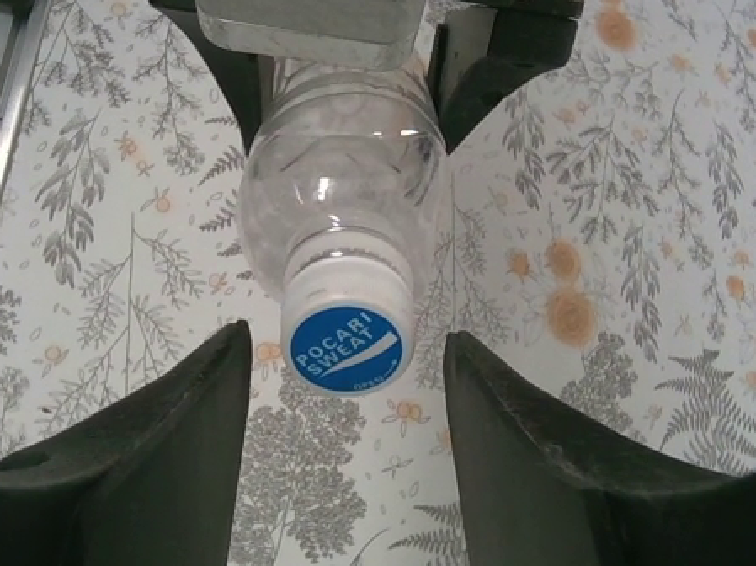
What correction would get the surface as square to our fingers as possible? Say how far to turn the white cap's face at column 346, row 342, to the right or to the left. Turn it left by 4°
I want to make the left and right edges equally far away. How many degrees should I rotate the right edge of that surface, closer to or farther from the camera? Turn it closer to the camera by 4°
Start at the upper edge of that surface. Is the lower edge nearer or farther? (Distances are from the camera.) Farther
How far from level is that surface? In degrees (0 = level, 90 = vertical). 48°
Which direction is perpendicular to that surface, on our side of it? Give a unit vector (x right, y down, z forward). x=0.09, y=0.56, z=-0.83
